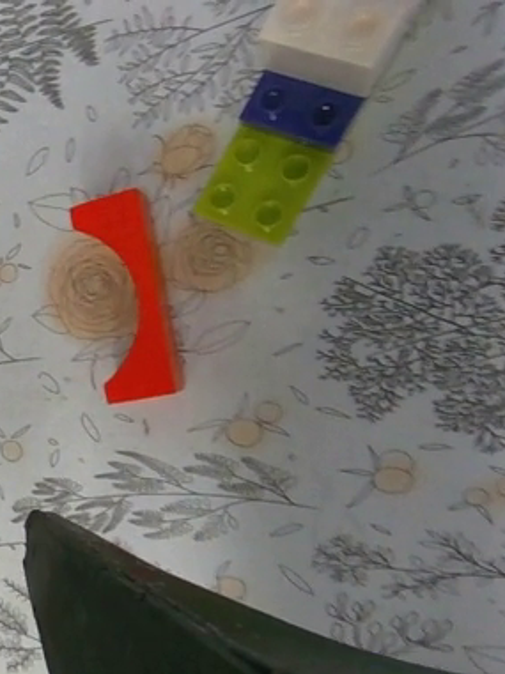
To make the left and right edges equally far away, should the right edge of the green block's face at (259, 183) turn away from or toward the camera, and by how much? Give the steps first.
Normal (right, down, forward): [-0.05, 0.01, -1.00]
Result: Turn it 3° away from the camera

